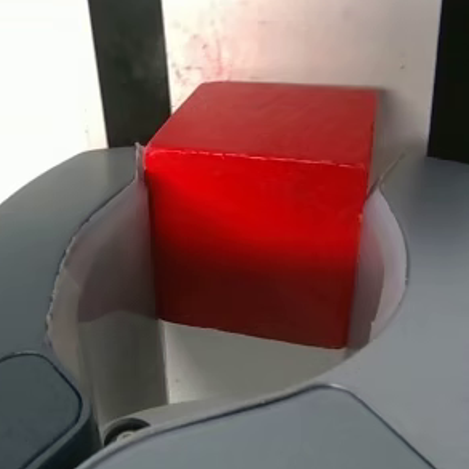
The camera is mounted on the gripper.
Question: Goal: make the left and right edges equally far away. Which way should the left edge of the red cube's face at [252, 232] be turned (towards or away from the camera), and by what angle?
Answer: Turn it 12° towards the camera.

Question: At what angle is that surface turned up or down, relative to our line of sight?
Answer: 25° down.

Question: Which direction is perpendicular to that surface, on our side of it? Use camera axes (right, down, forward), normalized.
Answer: (-0.22, 0.42, -0.88)

